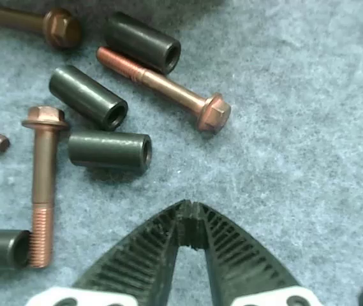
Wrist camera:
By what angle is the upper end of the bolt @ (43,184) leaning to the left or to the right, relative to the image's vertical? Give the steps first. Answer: Ends: upper (47,106); lower (40,267)
Result: 2° right
